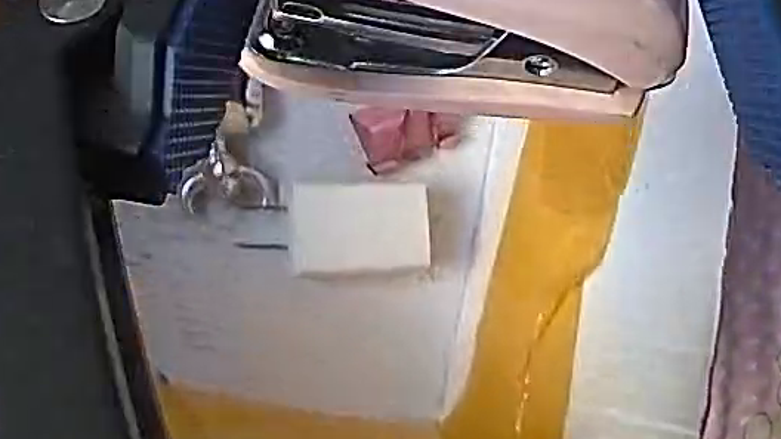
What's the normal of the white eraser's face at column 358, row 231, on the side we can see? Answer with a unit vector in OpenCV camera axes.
(0.33, 0.10, -0.94)

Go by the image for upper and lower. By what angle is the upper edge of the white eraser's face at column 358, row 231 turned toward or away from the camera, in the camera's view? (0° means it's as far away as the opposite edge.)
toward by 7°

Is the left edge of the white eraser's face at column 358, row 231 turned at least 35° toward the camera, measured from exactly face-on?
no

